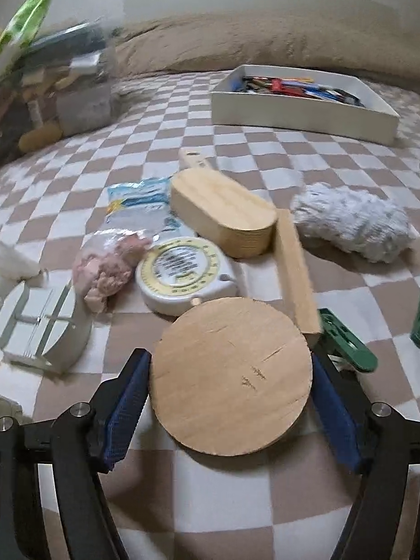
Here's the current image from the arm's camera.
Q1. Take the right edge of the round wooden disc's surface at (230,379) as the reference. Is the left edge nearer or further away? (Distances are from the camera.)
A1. Further away.

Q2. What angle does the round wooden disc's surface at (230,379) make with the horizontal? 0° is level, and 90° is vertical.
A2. 12°.

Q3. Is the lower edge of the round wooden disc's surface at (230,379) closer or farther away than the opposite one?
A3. Closer.

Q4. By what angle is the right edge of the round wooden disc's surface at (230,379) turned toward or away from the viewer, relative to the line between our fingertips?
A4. 10° toward.

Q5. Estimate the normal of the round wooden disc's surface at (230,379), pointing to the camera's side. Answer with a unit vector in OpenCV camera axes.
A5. [-0.23, -0.53, -0.82]

